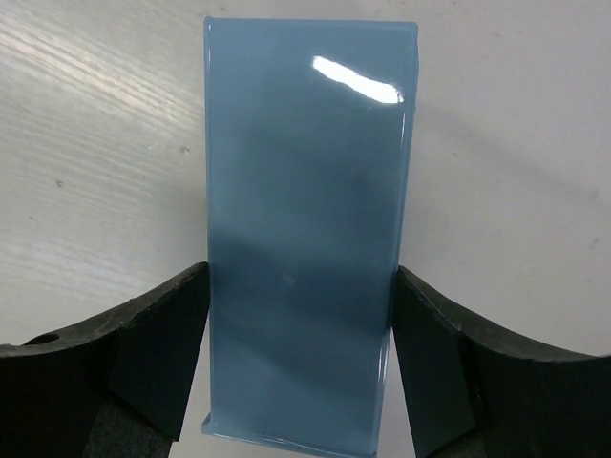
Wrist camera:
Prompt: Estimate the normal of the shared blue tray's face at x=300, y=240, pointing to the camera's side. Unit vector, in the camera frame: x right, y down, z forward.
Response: x=-0.14, y=0.21, z=-0.97

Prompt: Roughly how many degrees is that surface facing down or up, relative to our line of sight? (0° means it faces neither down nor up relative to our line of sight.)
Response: Down by 14 degrees

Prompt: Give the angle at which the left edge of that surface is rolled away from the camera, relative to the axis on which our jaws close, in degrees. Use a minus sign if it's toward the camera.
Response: 6

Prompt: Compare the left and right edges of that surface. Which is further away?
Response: Left

